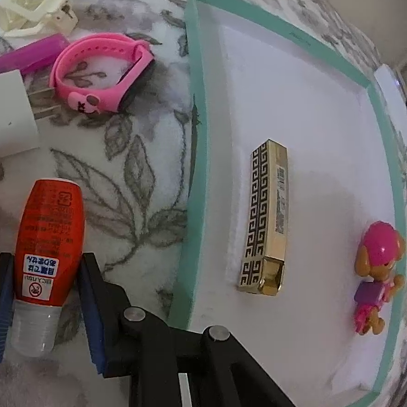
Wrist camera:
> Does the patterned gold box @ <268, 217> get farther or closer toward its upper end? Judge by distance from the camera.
farther
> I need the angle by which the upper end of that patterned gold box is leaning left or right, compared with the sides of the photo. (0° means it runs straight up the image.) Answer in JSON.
{"direction": "right", "degrees": 4}
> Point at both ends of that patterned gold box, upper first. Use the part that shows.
<268, 139> and <257, 293>
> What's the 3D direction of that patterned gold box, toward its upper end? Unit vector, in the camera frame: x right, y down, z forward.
x=0.12, y=-0.94, z=0.32
